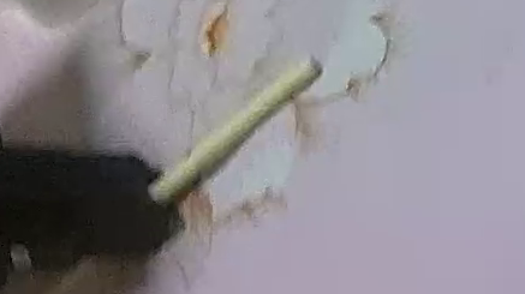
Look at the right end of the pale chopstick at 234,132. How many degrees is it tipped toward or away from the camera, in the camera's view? 16 degrees toward the camera
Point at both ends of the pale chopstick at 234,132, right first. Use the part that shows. 317,62 and 155,204
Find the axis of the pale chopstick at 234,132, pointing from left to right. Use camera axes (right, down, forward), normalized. (0.75, -0.60, -0.26)
